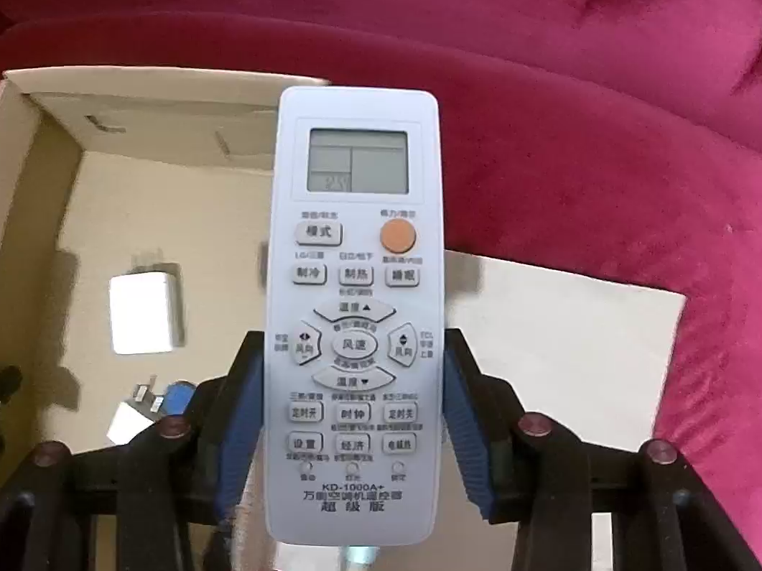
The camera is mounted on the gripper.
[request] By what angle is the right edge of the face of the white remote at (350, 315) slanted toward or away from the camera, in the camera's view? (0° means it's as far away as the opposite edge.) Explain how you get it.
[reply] Normal (right, down, forward): x=0.08, y=-0.06, z=-1.00
Result: 1° away from the camera
